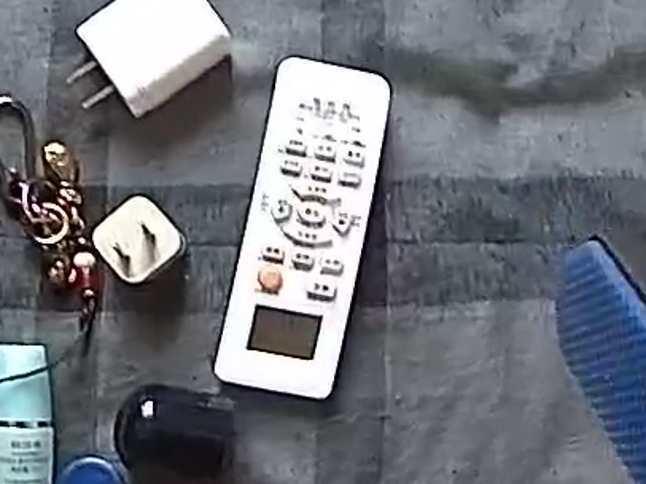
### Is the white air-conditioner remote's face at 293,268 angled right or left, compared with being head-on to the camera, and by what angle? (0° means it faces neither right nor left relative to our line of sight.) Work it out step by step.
Normal (right, down, forward): (0.14, -0.02, -0.99)
Result: Right by 7°.

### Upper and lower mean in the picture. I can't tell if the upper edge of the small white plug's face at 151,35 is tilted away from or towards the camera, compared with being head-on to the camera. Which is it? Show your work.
Normal (right, down, forward): (0.10, -0.10, -0.99)
Result: Away.

